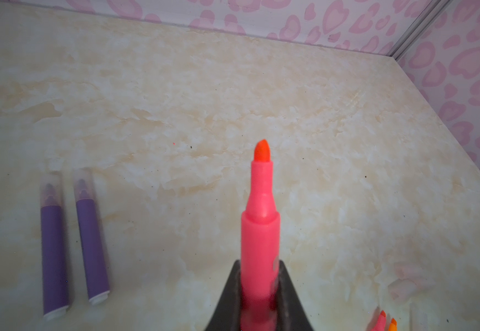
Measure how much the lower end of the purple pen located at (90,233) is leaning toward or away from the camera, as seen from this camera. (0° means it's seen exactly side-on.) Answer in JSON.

{"direction": "toward", "degrees": 21}

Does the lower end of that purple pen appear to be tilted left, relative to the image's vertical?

No.

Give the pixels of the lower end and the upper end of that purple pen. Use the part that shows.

(99,302) and (81,169)

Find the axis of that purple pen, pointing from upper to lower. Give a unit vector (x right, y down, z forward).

[0.42, 0.82, -0.39]

